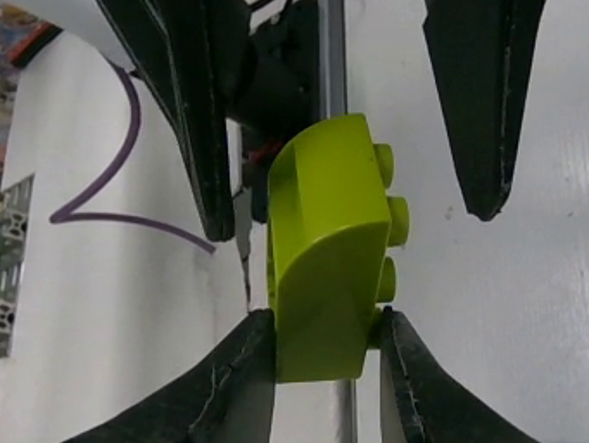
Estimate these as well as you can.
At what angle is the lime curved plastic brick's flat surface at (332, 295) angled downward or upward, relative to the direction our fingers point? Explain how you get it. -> Normal (right, down, forward): x=0.10, y=0.75, z=-0.65
Fingers: x=0.06, y=-0.75, z=0.66
Result: 1° downward
